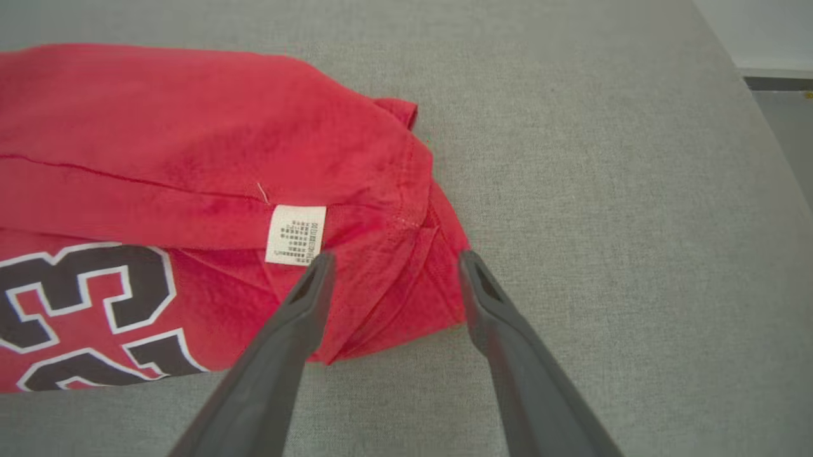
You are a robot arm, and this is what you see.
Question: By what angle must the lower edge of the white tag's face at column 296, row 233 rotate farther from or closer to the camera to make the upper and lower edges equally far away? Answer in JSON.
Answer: {"turn": "farther", "degrees": 15}

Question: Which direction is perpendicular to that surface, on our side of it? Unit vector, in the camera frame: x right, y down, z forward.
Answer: x=0.08, y=-0.26, z=-0.96

